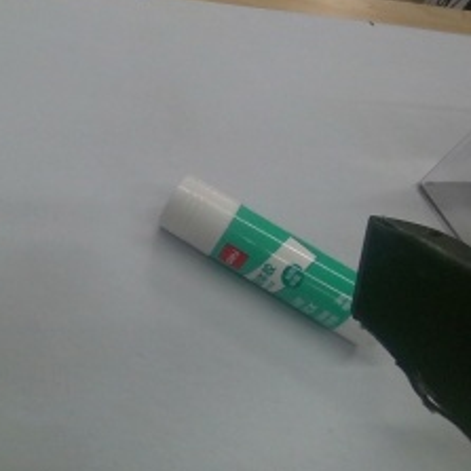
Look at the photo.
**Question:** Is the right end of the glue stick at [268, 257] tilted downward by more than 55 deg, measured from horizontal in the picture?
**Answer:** no

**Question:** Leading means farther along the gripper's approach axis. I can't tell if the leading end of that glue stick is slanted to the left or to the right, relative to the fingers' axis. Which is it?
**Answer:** left

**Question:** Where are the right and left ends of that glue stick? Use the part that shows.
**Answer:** [380, 328] and [171, 196]

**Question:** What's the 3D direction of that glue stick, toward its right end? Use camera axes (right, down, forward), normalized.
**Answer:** x=0.84, y=0.54, z=0.03

